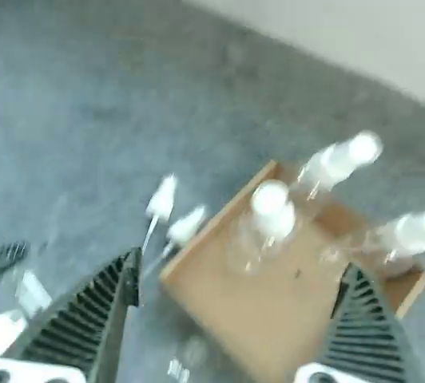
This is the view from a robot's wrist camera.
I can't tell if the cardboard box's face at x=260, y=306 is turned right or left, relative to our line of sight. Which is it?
right
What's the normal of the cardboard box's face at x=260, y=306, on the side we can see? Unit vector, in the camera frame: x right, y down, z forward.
[0.08, -0.37, -0.92]
